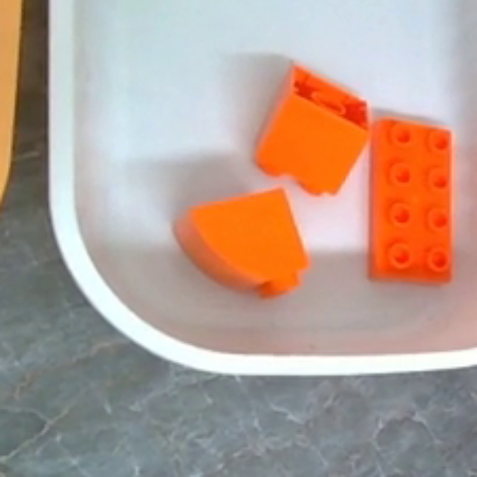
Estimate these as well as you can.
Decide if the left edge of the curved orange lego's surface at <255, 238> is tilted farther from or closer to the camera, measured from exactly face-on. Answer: Closer to the camera.
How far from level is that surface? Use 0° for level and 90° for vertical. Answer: 4°.
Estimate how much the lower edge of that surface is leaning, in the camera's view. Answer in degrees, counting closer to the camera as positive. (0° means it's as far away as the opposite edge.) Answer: 7
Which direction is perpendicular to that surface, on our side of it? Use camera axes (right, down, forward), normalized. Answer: [0.23, -0.11, -0.97]
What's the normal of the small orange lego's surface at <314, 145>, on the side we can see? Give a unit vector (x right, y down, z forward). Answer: [-0.05, 0.49, -0.87]
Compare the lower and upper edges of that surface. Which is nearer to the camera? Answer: The upper edge.
